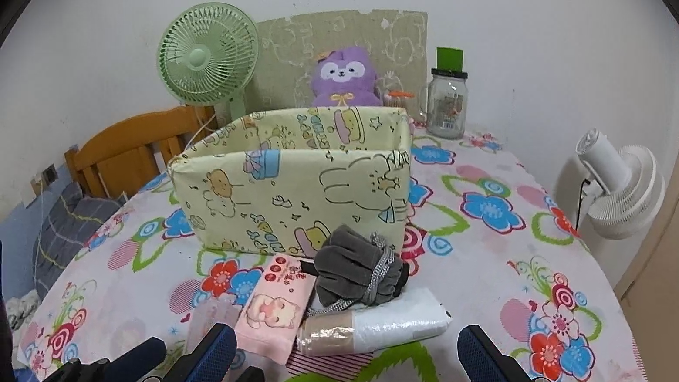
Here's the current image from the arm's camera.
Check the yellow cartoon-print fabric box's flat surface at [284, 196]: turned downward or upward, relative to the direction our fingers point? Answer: down
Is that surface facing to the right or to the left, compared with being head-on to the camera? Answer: left
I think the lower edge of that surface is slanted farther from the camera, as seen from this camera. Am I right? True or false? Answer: true
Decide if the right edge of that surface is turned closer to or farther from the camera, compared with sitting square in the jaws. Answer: closer
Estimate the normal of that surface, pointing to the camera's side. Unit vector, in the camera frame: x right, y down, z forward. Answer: [-0.18, 0.50, -0.85]
